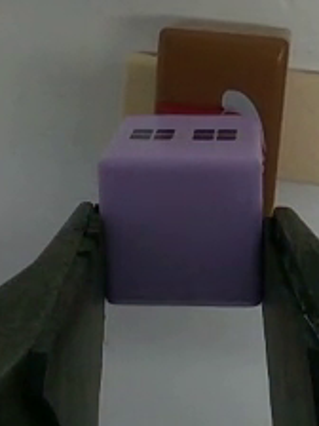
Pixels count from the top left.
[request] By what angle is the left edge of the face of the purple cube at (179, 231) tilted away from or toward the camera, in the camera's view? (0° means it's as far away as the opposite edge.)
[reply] away by 6°
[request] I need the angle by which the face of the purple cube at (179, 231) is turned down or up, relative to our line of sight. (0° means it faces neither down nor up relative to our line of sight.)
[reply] down by 21°
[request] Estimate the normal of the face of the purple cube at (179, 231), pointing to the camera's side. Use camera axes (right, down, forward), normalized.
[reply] (-0.12, 0.34, -0.93)
